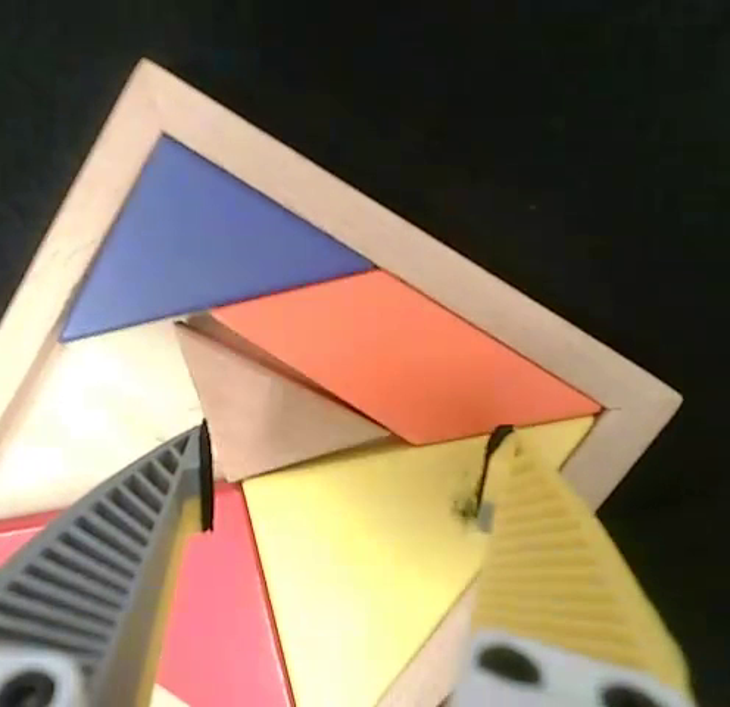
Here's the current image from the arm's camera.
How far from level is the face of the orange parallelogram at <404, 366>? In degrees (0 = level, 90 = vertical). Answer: 3°
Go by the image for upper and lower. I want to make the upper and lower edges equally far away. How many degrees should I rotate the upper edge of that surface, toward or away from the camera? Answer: turn it 11° away from the camera
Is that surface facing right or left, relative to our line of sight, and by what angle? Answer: 6° right
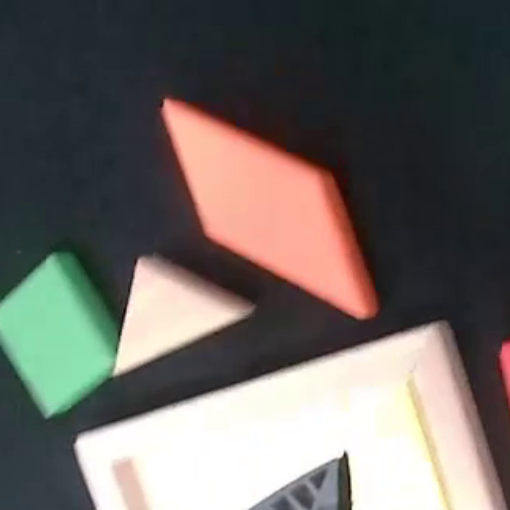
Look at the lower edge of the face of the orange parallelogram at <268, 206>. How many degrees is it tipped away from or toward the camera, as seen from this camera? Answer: 2° away from the camera
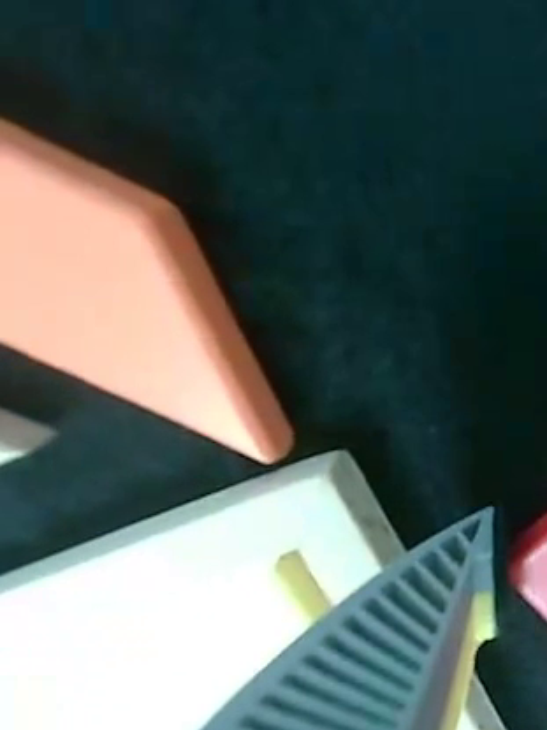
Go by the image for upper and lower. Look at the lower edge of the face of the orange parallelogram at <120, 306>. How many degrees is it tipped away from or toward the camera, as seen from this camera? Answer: 22° away from the camera
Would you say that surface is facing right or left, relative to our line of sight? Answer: left
